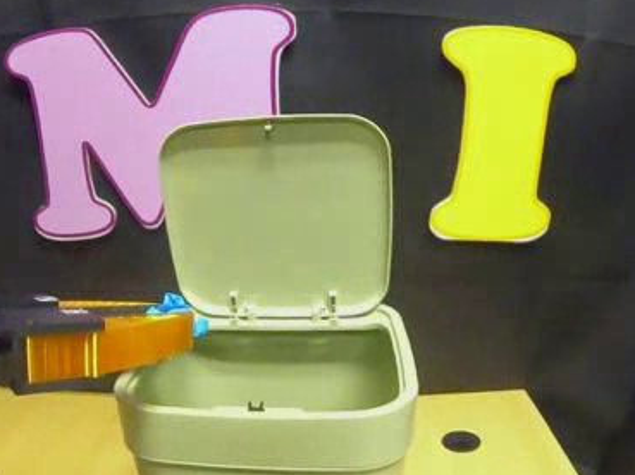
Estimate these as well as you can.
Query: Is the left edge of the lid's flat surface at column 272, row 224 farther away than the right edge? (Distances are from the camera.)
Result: yes
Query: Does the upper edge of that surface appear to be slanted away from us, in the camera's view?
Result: no
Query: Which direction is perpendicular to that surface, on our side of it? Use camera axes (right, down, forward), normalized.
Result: (-0.07, 0.33, -0.94)
